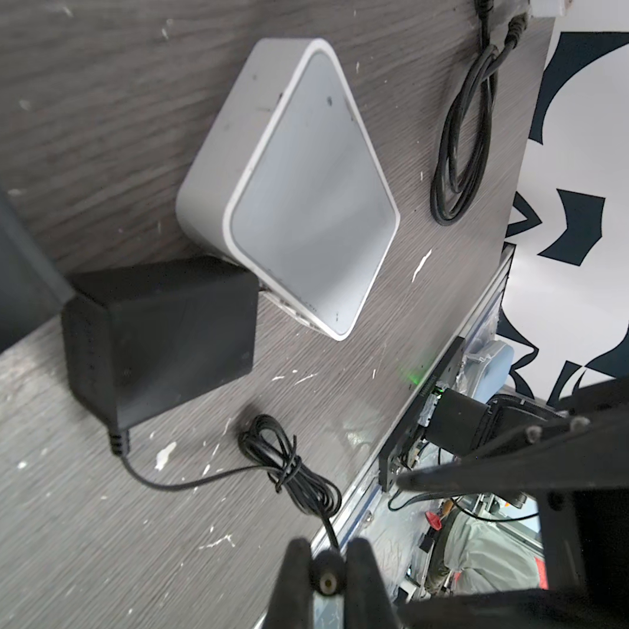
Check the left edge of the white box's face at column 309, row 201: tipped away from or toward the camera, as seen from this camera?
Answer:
Toward.
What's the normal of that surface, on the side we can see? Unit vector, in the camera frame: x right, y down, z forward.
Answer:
[0.79, 0.31, -0.53]
